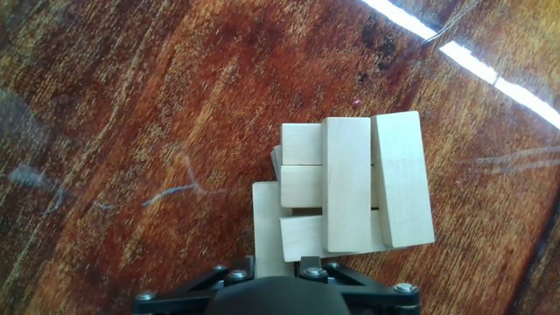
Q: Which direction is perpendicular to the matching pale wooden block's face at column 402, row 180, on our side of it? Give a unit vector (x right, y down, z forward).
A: (0.10, -0.04, -0.99)
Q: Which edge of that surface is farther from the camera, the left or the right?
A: Right.
